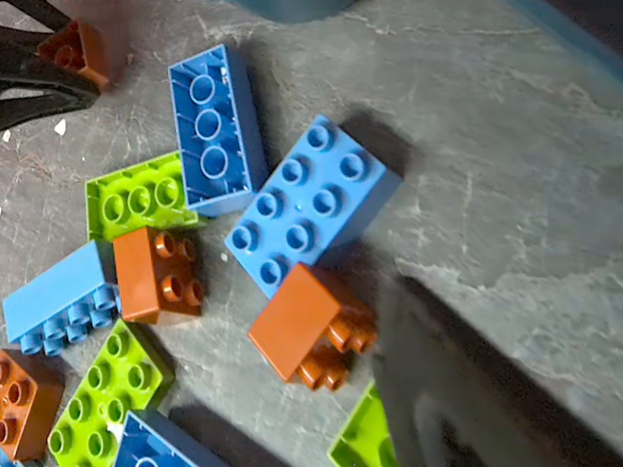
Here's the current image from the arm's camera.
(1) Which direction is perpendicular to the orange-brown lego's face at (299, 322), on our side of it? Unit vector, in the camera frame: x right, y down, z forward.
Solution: (-0.38, -0.14, -0.91)
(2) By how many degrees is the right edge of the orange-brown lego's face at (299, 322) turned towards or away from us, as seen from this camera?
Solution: 24 deg towards us
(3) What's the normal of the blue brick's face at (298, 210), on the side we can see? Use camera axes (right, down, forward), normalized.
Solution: (-0.38, -0.14, -0.92)
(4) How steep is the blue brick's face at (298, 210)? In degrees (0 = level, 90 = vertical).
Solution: 1 deg
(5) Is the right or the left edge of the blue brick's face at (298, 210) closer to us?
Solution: the right edge
